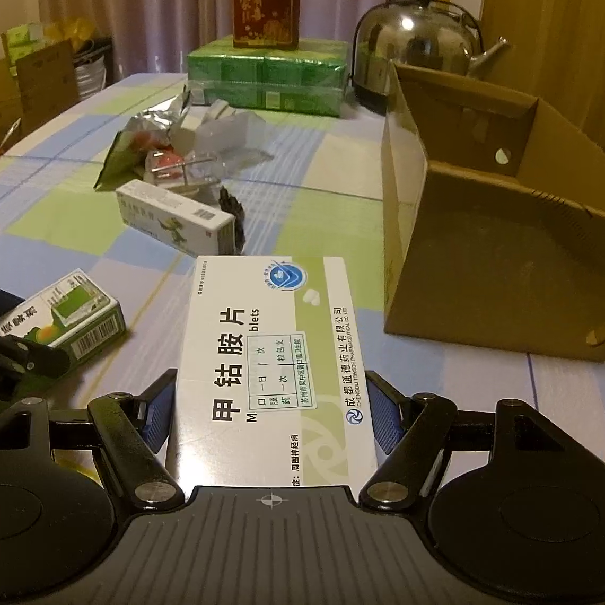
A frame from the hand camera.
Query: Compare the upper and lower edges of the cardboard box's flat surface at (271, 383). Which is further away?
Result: Upper.
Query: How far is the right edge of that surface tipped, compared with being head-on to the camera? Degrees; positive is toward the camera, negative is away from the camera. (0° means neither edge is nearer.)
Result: -1
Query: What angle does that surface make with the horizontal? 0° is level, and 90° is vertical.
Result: 3°.
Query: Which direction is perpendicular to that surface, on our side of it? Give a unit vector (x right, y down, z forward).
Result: (0.07, -0.66, -0.75)
